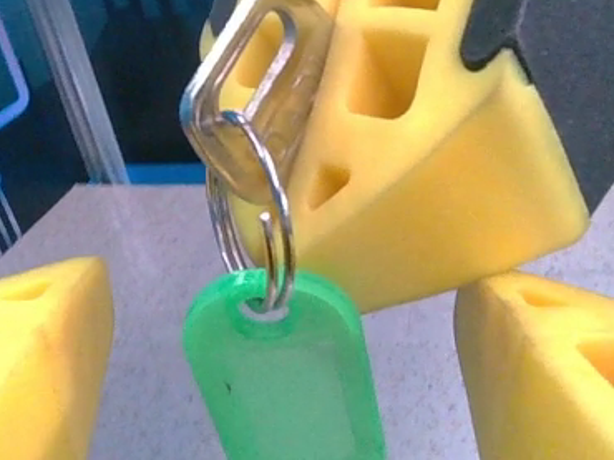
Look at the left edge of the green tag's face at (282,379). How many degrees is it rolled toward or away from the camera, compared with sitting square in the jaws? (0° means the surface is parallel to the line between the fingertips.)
Away by 2 deg
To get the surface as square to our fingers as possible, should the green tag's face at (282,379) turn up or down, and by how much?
0 deg
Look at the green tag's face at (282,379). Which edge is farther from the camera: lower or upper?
Lower
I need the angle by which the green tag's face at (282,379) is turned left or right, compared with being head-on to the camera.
Left by 4 deg
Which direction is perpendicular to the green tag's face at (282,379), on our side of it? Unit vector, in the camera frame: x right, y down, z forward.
x=-0.01, y=0.67, z=-0.74
